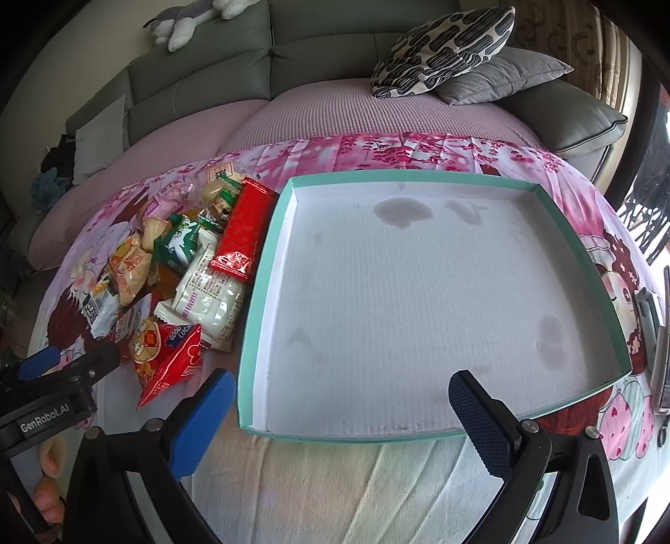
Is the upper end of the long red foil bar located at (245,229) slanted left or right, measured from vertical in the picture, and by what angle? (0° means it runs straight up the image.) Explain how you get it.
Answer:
Ends: upper (261,181); lower (231,278)
Result: right by 17 degrees
